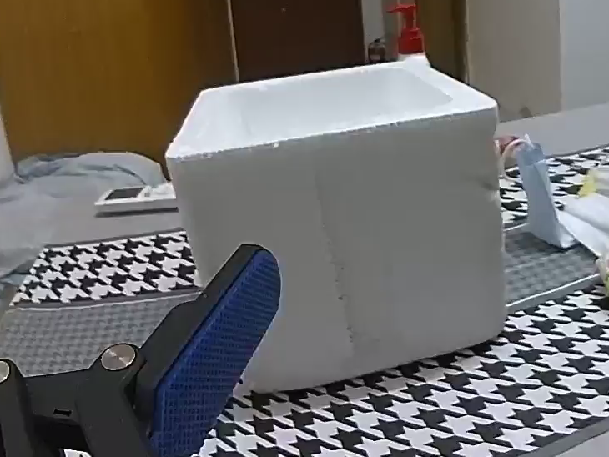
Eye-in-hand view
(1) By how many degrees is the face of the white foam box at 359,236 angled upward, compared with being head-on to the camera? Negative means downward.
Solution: -27
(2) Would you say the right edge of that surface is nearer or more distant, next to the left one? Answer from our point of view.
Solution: more distant
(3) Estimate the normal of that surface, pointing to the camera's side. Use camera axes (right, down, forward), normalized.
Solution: (0.10, 0.43, -0.90)
